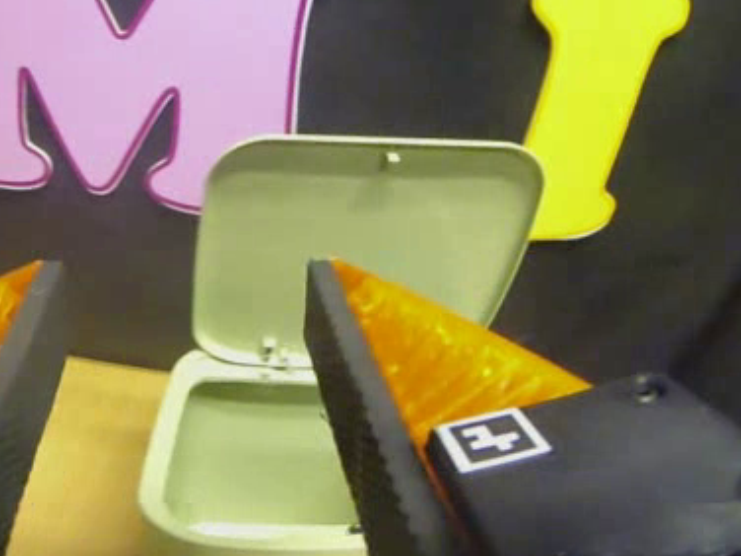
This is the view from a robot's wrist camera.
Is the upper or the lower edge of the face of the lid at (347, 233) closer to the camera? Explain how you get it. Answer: Normal (right, down, forward): (0.10, 0.62, -0.78)
Result: the upper edge
